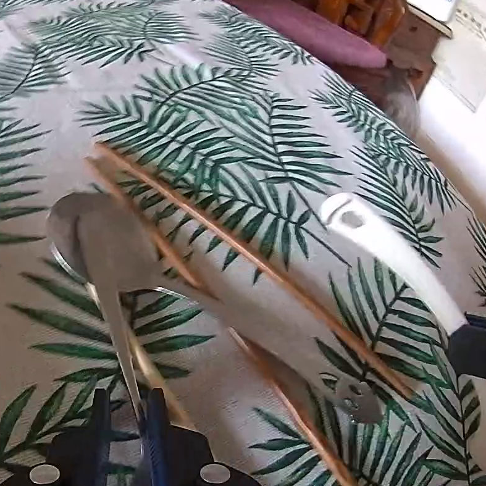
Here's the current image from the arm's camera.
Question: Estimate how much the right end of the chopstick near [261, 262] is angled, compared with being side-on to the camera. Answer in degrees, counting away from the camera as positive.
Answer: -7

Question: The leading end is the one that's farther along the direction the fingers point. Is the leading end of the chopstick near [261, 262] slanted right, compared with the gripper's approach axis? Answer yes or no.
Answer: no

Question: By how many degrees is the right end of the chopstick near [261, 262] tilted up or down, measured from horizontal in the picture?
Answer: 39° down

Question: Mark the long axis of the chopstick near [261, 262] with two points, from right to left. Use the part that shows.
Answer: [409, 397] and [96, 144]

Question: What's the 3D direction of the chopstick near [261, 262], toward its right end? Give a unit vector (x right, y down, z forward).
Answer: (0.78, 0.60, -0.16)

